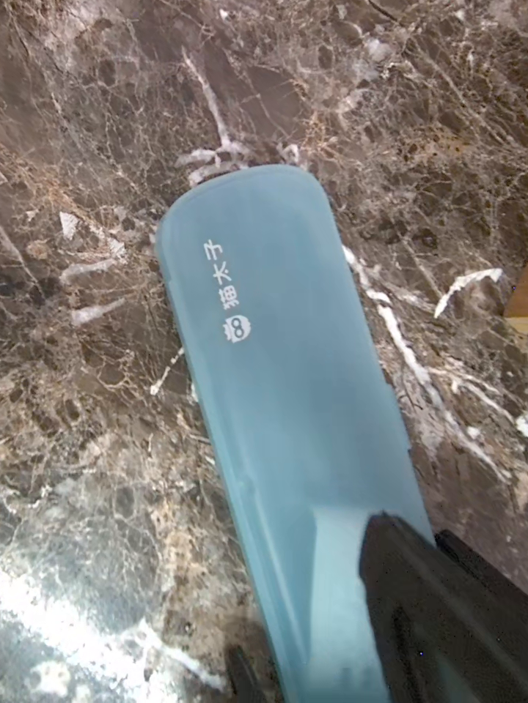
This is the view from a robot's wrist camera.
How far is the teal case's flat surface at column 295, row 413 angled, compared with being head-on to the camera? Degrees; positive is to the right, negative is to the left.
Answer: 28
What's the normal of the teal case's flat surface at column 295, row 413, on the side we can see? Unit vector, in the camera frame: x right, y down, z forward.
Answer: x=0.42, y=0.04, z=-0.91
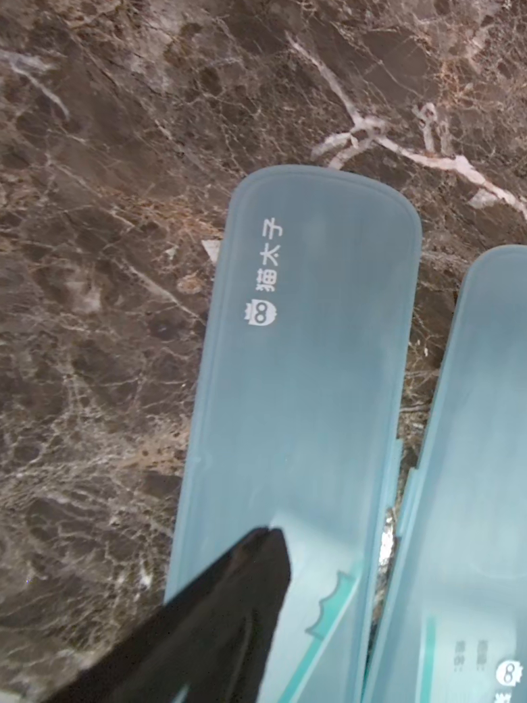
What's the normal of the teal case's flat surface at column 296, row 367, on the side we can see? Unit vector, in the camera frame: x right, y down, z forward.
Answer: x=-0.22, y=0.10, z=-0.97
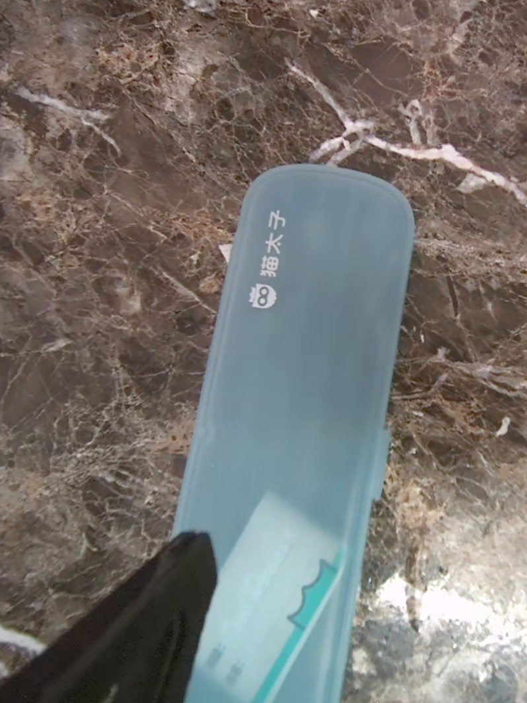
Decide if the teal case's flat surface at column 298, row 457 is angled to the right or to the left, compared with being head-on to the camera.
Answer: Left
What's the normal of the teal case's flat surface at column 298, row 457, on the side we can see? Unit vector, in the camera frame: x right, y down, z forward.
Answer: x=-0.36, y=-0.04, z=-0.93
